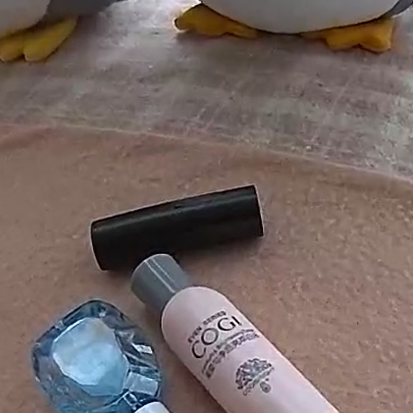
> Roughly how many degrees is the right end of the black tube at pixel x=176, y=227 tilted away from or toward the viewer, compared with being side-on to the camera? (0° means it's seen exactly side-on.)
Toward by 6°.
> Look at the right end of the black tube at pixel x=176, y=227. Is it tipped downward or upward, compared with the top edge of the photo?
Up.
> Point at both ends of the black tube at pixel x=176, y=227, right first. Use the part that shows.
x=261, y=211 and x=92, y=247
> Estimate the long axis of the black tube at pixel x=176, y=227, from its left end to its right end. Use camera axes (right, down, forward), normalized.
(0.98, -0.19, -0.05)
